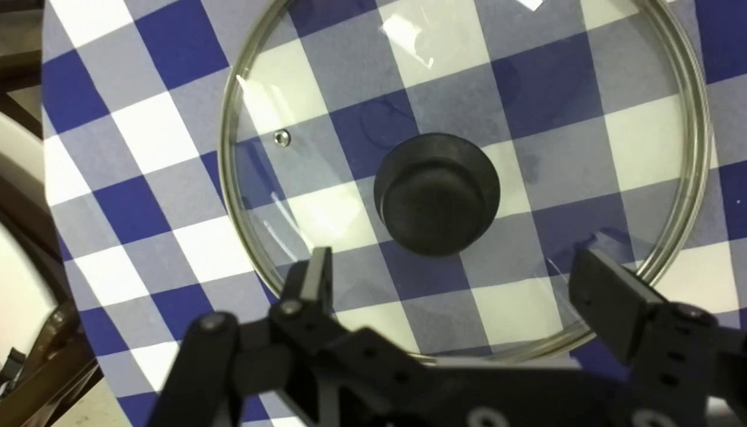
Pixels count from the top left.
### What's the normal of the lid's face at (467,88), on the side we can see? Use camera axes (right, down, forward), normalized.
x=-0.20, y=0.35, z=-0.91

